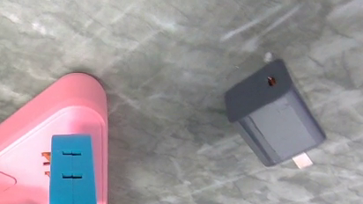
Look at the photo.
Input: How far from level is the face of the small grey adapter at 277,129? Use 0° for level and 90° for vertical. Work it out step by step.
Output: Normal (right, down, forward): (0.03, 0.49, -0.87)
Up: (0.03, 0.52, -0.85)
Result: 2°
